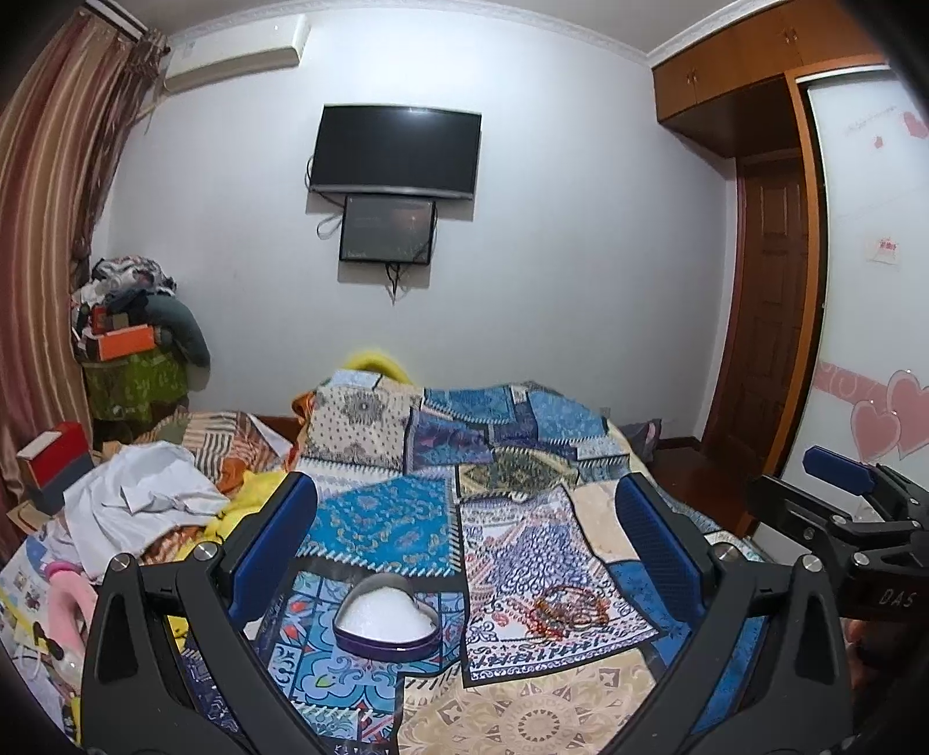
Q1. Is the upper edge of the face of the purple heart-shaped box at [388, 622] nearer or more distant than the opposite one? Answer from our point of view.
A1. more distant

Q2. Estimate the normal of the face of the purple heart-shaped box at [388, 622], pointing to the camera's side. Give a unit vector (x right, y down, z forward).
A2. x=0.05, y=-0.98, z=-0.22

